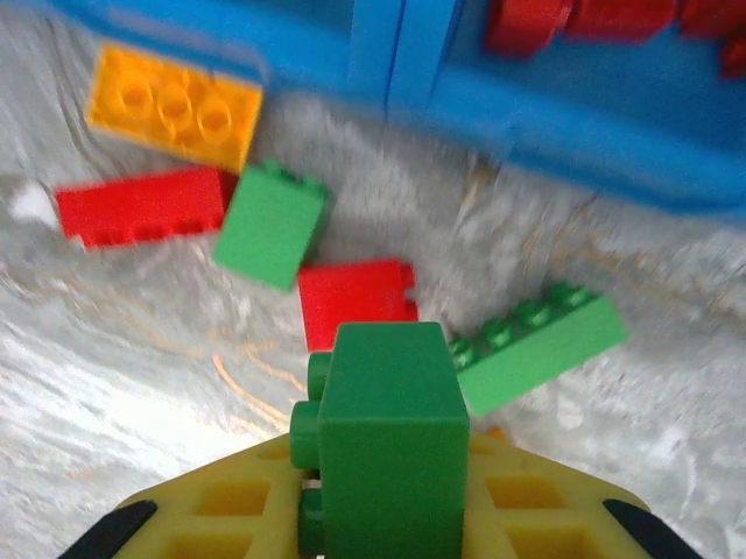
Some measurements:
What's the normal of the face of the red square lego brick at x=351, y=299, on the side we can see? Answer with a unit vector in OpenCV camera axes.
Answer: (-0.05, 0.09, -0.99)
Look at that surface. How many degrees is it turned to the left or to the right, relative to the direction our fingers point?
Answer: to the left by 2°
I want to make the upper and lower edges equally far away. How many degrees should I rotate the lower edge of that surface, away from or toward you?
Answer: turn it toward me by 8°
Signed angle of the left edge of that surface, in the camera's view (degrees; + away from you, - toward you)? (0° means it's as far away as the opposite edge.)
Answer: 5
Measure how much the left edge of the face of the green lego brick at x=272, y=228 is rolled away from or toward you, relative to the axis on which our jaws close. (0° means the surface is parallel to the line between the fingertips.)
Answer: away from me by 3°
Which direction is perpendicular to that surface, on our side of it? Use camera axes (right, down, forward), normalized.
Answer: (-0.05, 0.10, -0.99)
